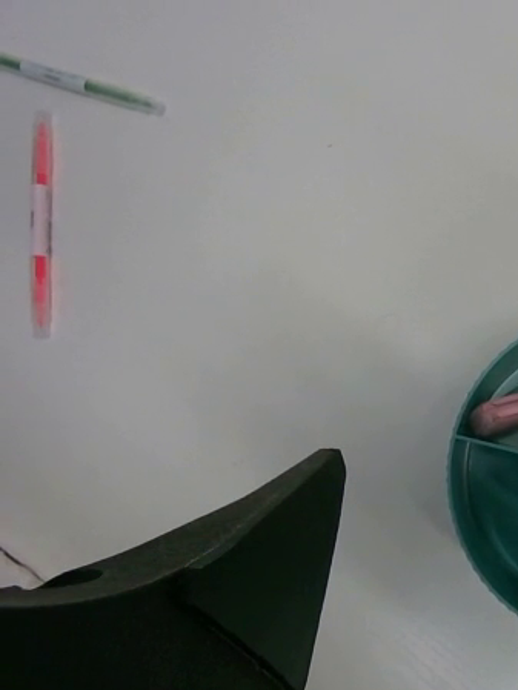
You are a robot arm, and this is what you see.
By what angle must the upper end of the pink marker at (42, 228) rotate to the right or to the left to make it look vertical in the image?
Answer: 0 degrees
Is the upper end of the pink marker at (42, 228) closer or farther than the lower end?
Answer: Farther
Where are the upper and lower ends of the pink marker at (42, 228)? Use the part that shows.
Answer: (42, 112) and (41, 337)
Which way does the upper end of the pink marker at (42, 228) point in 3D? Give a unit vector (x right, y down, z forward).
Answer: (-0.03, -0.98, 0.20)
